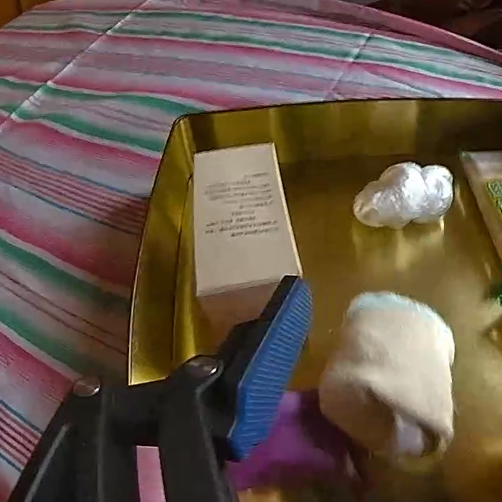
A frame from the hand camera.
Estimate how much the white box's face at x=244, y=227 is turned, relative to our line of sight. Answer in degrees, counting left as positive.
9

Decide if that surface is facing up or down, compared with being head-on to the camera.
Up.

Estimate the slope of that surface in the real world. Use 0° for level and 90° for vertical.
2 degrees.

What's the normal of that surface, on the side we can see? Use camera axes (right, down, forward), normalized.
x=-0.12, y=-0.59, z=-0.80

